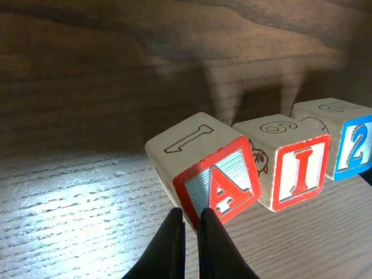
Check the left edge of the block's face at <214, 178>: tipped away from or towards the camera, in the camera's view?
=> Towards.
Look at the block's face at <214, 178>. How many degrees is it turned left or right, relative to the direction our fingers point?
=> 28° right.
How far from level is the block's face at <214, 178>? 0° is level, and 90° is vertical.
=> 4°.
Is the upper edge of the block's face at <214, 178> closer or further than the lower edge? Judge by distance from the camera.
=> Closer.
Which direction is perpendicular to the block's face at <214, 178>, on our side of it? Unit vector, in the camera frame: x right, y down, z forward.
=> [0.45, 0.28, -0.85]
